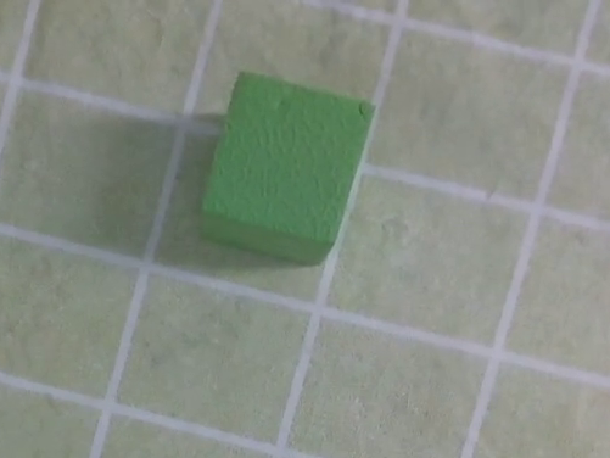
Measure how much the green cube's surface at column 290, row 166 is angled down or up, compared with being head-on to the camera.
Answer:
up by 15 degrees
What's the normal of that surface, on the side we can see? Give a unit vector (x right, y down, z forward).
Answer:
(0.09, -0.21, -0.97)
